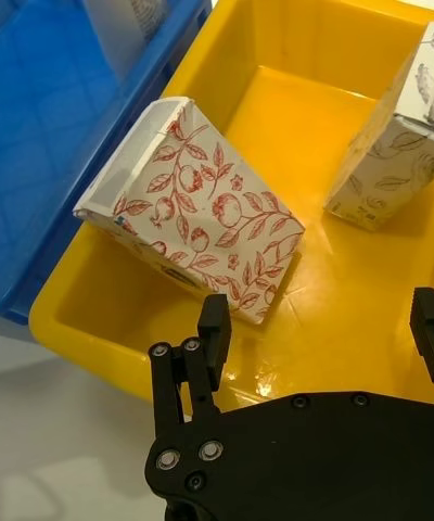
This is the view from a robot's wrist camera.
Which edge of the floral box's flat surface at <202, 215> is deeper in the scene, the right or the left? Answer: right
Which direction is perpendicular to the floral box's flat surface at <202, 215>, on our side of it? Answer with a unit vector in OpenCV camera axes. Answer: (0.63, 0.06, -0.77)
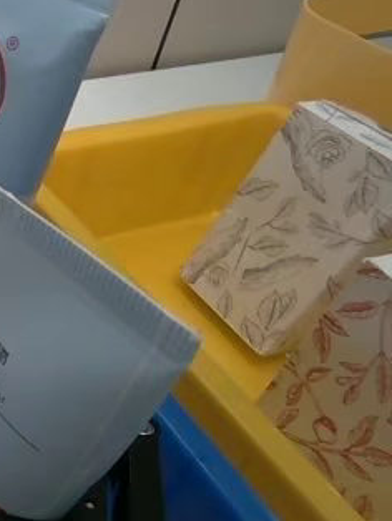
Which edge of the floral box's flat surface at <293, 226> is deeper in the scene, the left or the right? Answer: left
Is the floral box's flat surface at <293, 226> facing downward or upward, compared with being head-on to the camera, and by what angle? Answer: 0°
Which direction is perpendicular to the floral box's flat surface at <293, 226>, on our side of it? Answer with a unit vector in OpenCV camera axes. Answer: (-0.64, 0.04, -0.77)
